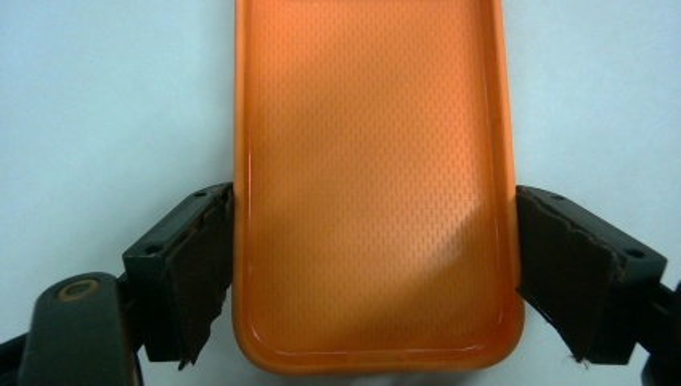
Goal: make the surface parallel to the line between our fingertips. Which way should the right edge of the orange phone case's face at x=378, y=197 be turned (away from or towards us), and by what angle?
turn it 1° away from us

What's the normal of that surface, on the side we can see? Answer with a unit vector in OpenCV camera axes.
(-0.02, -0.12, -0.99)

